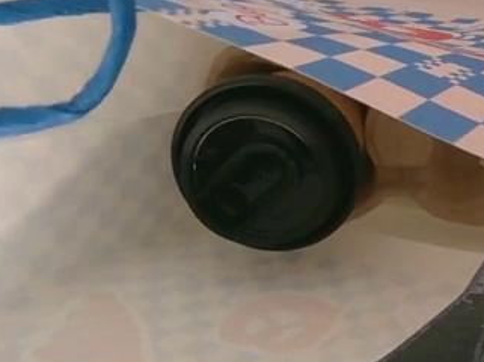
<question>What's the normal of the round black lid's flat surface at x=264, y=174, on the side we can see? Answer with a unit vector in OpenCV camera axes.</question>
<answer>x=-0.37, y=0.31, z=-0.88</answer>
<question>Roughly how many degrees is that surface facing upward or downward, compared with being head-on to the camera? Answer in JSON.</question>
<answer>{"direction": "down", "degrees": 19}</answer>
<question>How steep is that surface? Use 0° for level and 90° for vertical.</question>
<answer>18°</answer>
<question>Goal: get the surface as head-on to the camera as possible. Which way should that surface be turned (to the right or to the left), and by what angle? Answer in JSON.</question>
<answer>{"turn": "right", "degrees": 21}</answer>
